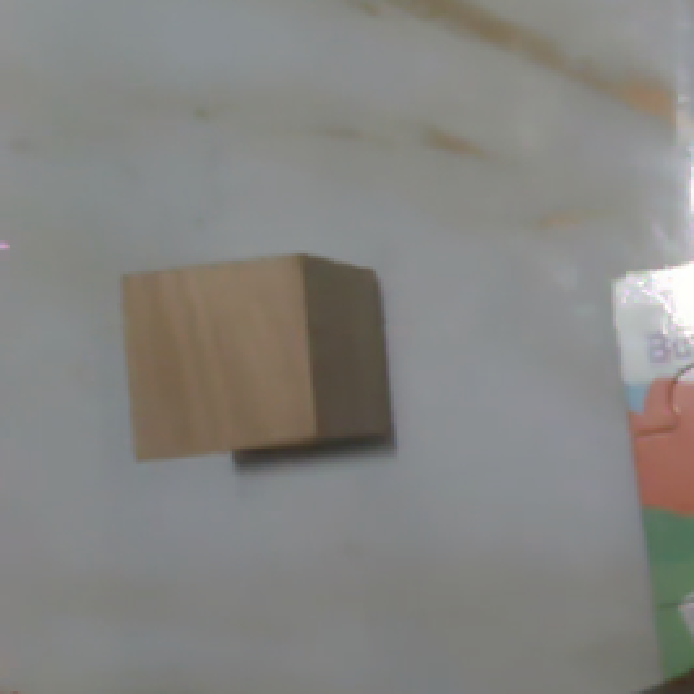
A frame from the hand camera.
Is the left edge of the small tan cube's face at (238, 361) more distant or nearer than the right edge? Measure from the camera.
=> more distant
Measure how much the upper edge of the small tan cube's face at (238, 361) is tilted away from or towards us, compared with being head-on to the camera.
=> 3 degrees towards
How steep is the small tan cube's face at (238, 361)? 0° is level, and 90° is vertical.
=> 2 degrees
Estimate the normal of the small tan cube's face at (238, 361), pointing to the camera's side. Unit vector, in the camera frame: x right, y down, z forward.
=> x=-0.36, y=0.04, z=-0.93
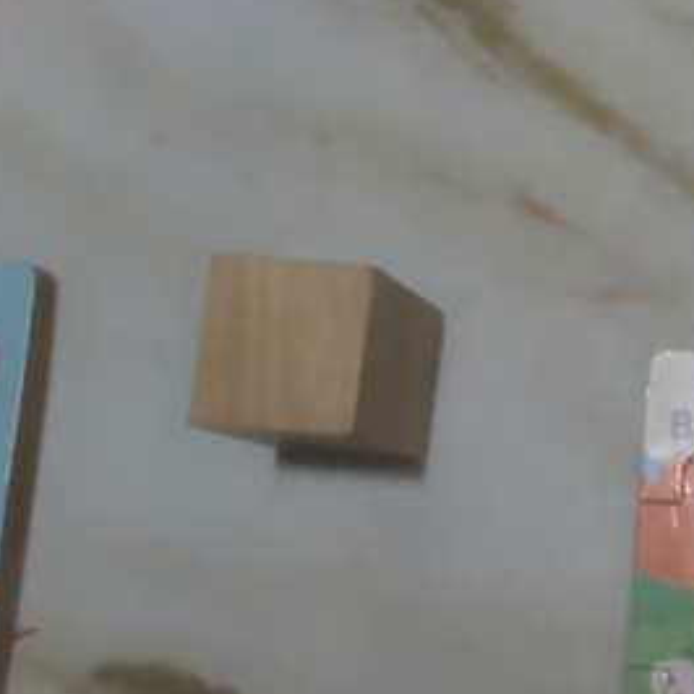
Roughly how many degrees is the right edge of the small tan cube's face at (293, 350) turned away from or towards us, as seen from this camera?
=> 27 degrees towards
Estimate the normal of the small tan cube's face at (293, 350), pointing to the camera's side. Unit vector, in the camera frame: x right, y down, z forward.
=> x=-0.42, y=-0.19, z=-0.89
